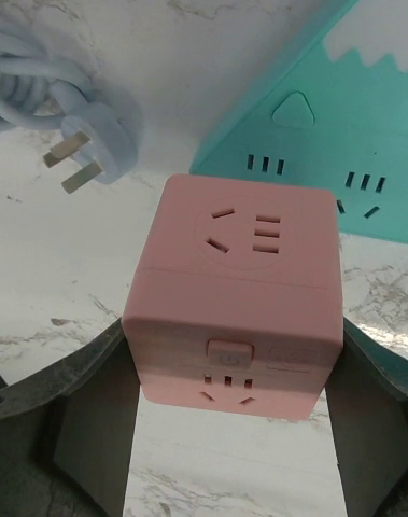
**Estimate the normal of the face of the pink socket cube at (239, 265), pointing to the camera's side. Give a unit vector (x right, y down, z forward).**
x=-0.03, y=-0.61, z=-0.79

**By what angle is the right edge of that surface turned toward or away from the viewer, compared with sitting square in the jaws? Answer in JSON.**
{"direction": "away", "degrees": 2}

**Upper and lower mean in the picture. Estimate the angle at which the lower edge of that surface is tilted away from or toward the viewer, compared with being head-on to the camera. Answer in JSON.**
{"direction": "toward", "degrees": 37}

